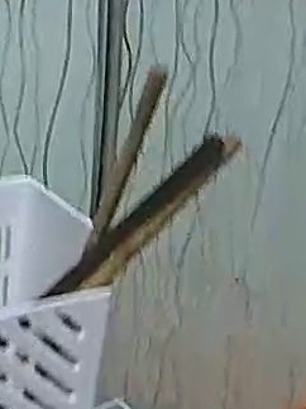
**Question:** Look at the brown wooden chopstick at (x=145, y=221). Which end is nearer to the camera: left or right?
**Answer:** The right end.

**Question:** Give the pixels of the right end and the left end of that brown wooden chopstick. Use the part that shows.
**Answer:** (x=233, y=136) and (x=54, y=306)

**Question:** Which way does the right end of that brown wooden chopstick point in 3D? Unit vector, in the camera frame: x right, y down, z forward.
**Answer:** [0.69, -0.65, -0.32]

